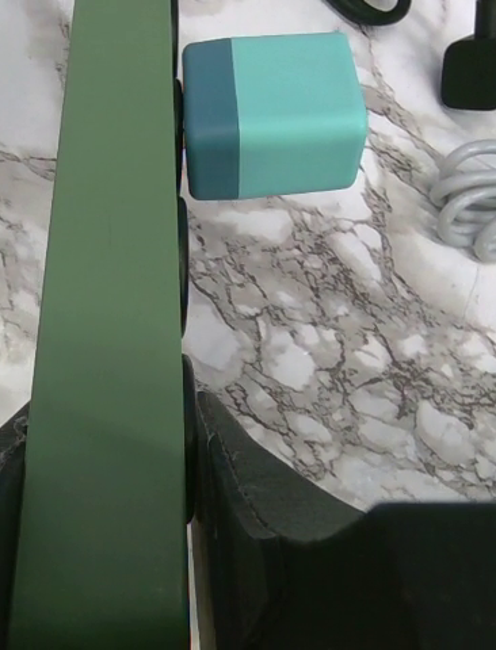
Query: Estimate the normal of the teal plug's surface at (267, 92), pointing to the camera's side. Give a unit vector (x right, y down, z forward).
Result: [0.07, -0.36, -0.93]
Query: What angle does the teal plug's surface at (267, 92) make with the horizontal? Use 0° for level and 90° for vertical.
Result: 22°
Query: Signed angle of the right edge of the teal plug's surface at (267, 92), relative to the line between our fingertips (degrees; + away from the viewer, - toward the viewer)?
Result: -5
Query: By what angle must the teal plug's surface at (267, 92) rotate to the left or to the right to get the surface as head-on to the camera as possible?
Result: turn it to the left by 6°
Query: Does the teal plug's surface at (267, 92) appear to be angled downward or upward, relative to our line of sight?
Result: upward
